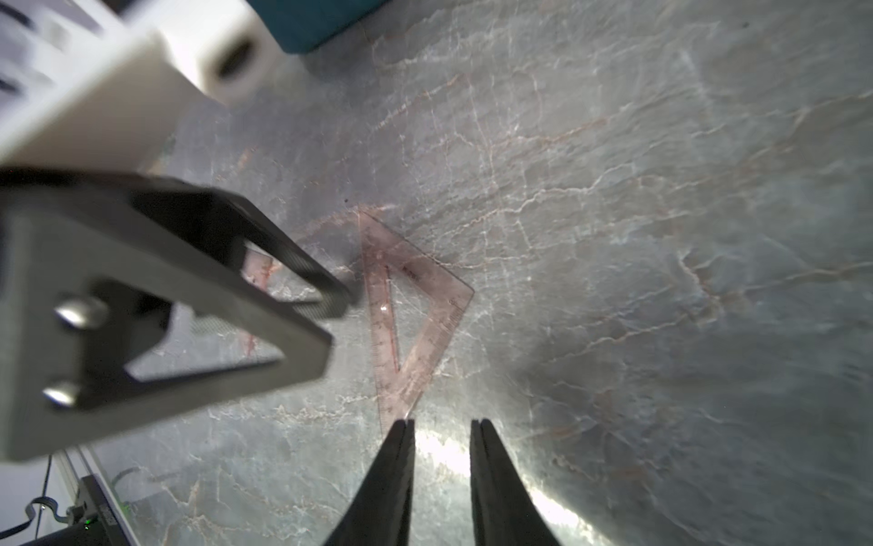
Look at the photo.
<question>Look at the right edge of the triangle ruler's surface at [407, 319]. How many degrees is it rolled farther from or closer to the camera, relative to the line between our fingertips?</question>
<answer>closer by 31 degrees</answer>
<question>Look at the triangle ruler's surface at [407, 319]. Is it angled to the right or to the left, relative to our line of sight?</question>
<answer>left</answer>
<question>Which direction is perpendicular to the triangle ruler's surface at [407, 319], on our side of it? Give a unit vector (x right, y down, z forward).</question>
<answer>[-0.52, -0.11, -0.85]</answer>
